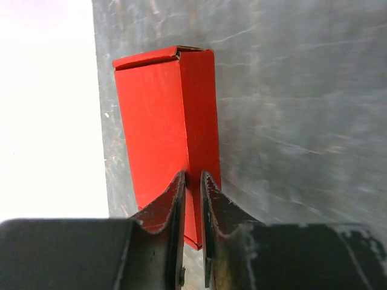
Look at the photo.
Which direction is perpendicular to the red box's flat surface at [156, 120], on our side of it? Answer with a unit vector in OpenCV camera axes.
[-0.76, 0.28, -0.59]
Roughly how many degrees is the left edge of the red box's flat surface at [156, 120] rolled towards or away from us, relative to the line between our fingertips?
49° away.
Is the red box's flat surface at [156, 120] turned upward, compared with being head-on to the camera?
No.
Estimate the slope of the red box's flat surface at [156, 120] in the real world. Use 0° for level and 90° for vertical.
1°.
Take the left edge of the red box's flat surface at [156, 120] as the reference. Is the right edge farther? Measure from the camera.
No.
